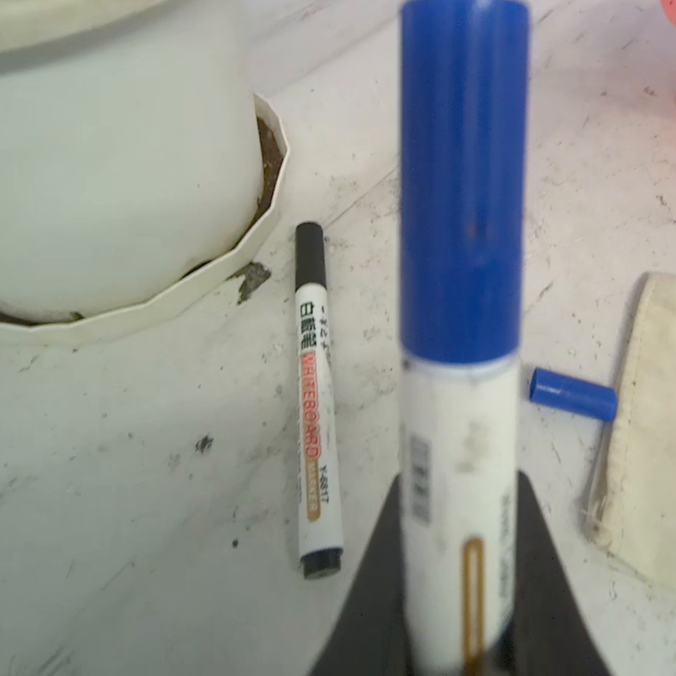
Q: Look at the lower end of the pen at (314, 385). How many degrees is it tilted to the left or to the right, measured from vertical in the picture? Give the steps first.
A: Ends: lower (321, 576); upper (308, 222)
Result: To the right by 2 degrees.
